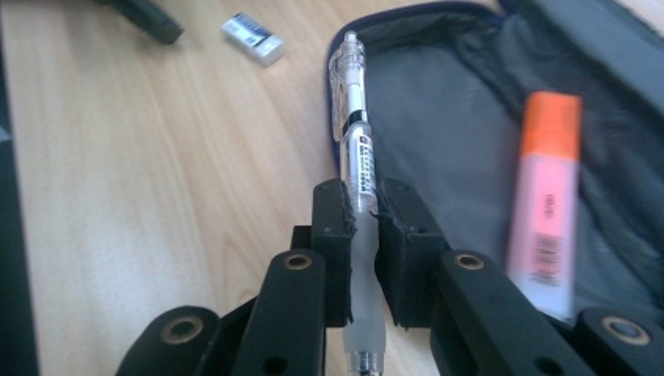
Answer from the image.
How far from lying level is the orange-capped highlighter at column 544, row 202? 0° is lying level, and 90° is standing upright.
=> 3 degrees
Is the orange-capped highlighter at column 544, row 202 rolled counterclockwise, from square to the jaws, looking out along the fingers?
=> No
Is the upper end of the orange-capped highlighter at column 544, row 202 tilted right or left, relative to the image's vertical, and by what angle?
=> Right by 5 degrees
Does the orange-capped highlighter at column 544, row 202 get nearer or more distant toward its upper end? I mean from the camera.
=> More distant
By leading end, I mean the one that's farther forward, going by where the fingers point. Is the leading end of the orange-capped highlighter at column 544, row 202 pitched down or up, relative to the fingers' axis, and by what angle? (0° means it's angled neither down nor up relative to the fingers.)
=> Up by 52 degrees
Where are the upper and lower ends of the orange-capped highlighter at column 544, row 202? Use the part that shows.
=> column 553, row 90 and column 535, row 314
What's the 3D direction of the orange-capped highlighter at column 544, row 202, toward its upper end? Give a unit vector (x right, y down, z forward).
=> x=0.28, y=-0.90, z=0.33
